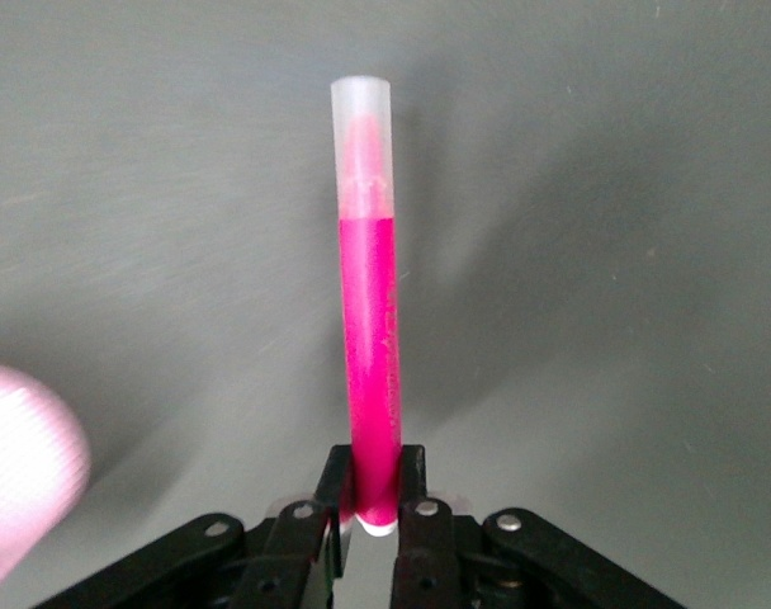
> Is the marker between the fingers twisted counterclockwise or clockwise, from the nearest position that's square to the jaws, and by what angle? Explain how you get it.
Ends: lower (380, 536); upper (360, 76)
Axis, upper to lower (right, down, forward): (0.04, 0.98, 0.18)
Fingers: (0.05, -0.08, 1.00)
Result: 0 deg
